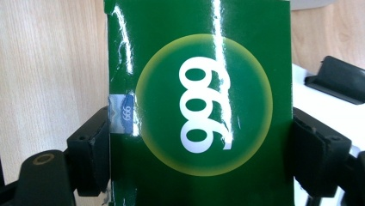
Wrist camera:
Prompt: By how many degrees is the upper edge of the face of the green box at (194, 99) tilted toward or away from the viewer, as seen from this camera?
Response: 0°

